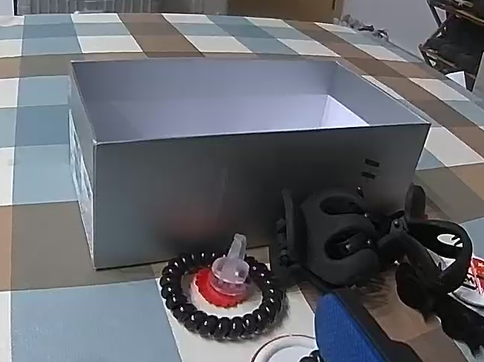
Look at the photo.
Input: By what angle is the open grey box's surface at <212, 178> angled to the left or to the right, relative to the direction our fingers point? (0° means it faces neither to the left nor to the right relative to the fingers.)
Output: 12 deg to the right.
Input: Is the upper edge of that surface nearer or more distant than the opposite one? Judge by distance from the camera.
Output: Nearer.
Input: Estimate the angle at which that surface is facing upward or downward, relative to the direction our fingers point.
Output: 16 deg downward.
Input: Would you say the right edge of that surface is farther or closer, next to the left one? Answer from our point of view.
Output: Farther.
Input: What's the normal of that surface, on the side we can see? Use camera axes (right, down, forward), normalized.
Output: [0.42, 0.54, -0.73]
